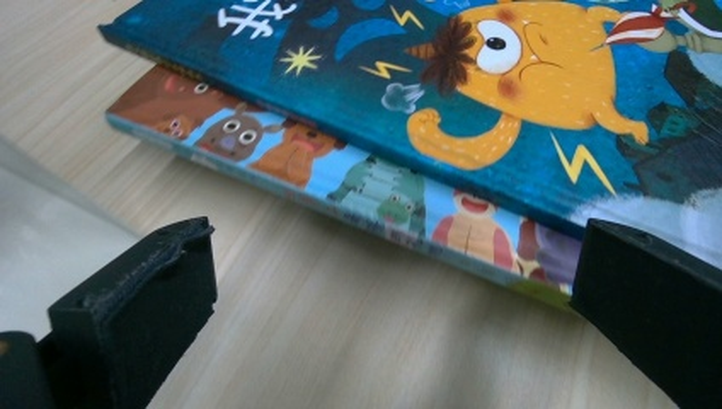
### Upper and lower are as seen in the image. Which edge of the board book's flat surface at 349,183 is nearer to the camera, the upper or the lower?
lower

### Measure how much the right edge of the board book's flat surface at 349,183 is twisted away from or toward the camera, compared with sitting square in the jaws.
3° toward

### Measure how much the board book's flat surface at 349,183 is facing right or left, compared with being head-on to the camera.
6° left

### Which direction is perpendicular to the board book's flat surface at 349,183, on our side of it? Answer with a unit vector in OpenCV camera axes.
(-0.06, -0.49, -0.87)

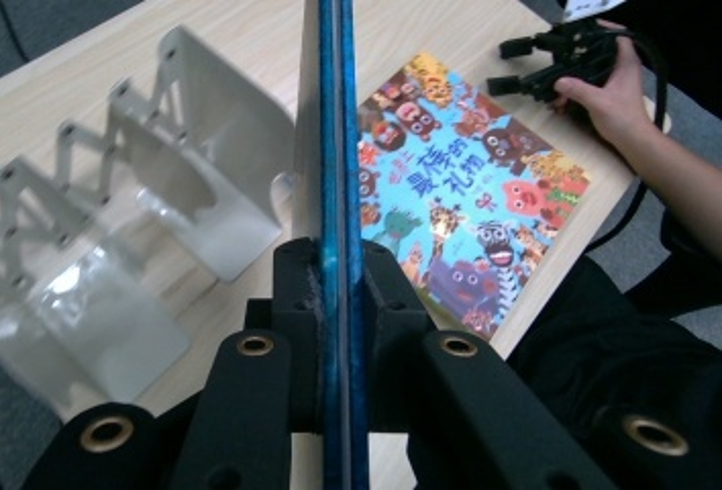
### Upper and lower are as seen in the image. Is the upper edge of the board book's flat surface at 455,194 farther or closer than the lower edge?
farther

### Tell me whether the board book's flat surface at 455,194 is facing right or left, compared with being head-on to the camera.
right

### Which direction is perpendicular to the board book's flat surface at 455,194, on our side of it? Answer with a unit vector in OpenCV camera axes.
(0.28, -0.39, -0.88)

